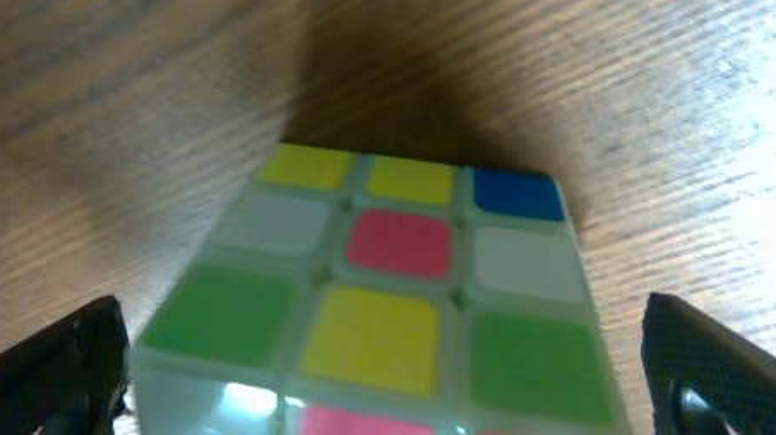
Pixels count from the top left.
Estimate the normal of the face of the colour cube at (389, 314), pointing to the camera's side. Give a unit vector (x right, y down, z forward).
(0.07, -0.82, -0.57)

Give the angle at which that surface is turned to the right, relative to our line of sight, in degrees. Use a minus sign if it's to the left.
6

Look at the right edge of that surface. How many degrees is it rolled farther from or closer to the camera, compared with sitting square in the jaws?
farther from the camera by 3 degrees

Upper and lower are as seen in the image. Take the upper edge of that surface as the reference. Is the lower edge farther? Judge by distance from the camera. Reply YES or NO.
NO

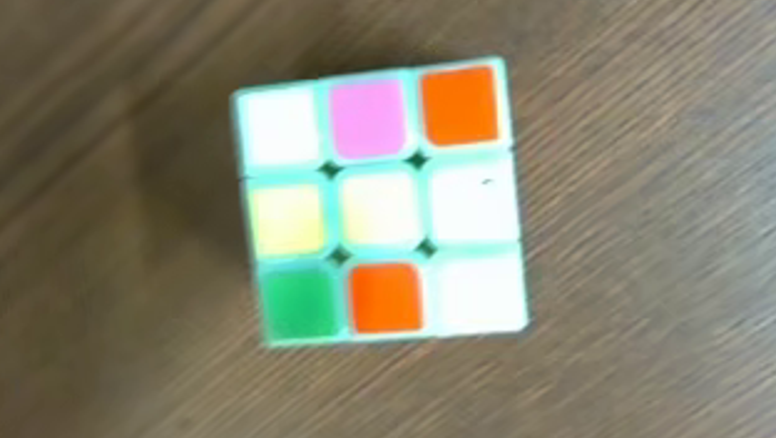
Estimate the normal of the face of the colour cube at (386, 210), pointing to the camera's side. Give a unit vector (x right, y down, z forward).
(-0.08, 0.15, -0.99)

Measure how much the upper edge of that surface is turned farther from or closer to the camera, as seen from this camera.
closer to the camera by 8 degrees

